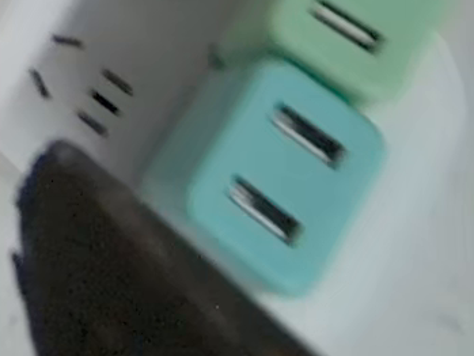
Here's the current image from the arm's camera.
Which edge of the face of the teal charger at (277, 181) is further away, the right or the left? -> Right
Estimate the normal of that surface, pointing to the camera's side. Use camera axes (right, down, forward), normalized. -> (0.32, -0.08, -0.94)
